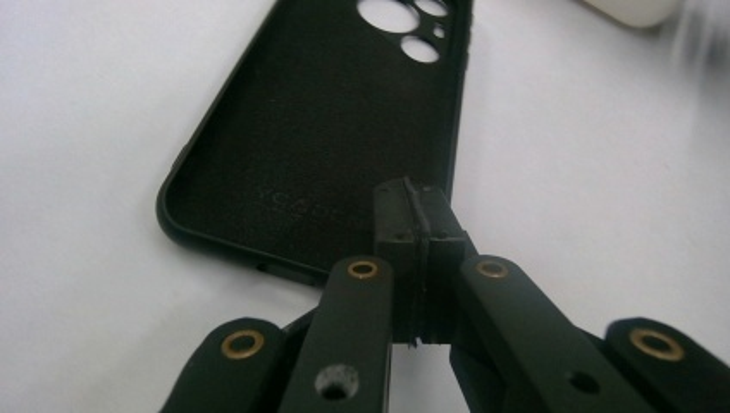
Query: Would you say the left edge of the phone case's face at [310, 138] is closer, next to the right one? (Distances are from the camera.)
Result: Yes.
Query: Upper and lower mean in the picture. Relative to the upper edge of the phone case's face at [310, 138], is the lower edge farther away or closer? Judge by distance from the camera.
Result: Closer.
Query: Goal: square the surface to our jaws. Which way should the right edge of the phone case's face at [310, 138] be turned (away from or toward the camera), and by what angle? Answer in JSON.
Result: {"turn": "toward", "degrees": 13}
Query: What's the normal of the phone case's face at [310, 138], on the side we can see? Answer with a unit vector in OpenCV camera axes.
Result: x=0.23, y=-0.48, z=-0.84
